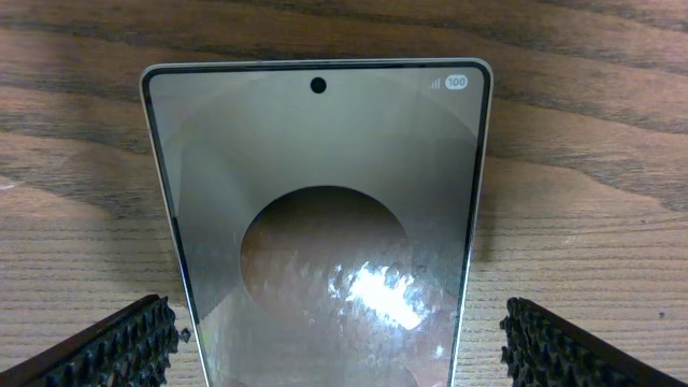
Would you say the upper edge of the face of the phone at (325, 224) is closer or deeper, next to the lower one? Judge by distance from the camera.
closer
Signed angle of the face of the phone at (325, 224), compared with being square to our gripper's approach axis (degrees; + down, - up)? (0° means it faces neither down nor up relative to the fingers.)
-7
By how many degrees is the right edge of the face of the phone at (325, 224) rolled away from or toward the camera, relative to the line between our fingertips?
4° away from the camera
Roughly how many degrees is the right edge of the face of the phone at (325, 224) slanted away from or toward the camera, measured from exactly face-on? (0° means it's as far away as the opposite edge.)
1° away from the camera
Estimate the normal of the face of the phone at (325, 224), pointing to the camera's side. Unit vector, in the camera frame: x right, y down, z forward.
x=0.06, y=0.33, z=-0.94
